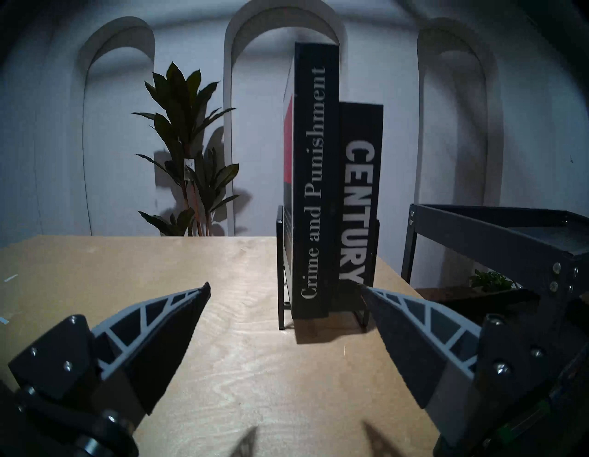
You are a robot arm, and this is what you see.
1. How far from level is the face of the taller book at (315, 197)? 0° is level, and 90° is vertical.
89°.
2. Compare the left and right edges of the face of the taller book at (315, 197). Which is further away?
Right.
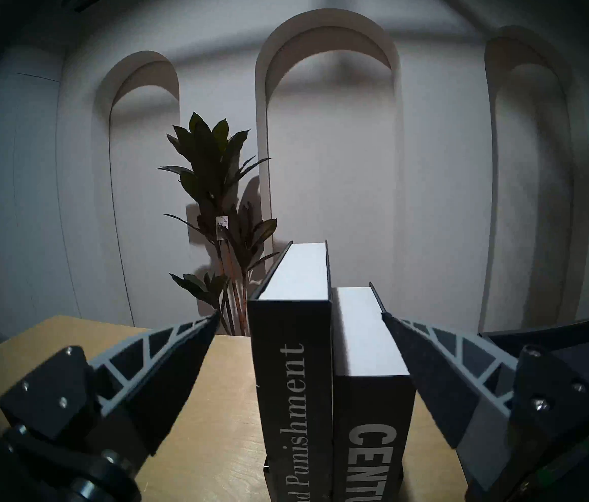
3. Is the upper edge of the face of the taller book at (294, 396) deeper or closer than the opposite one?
Closer.
